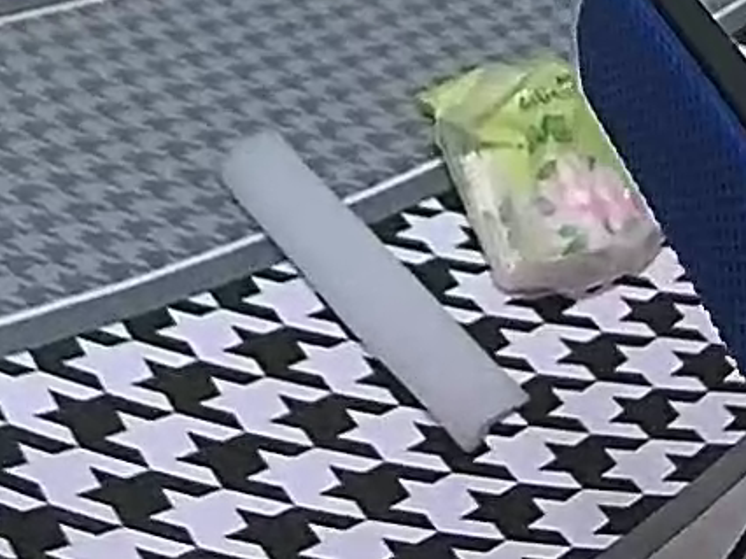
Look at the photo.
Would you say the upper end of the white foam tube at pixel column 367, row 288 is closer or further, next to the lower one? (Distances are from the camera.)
Further
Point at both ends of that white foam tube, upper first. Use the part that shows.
column 238, row 144 and column 498, row 427
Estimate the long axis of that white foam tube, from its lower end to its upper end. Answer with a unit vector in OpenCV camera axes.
(-0.63, -0.73, 0.27)
